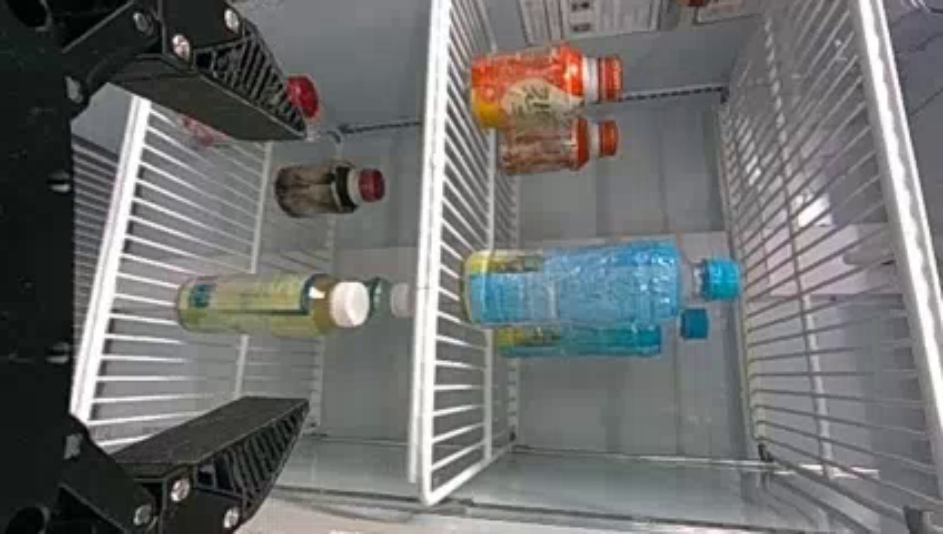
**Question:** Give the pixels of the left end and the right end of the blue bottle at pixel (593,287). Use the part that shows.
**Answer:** (463,294) and (740,278)

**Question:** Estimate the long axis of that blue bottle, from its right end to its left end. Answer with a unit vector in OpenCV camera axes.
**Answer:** x=-0.98, y=0.07, z=0.20

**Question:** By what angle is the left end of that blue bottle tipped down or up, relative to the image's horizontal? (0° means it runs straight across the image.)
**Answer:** down by 3 degrees

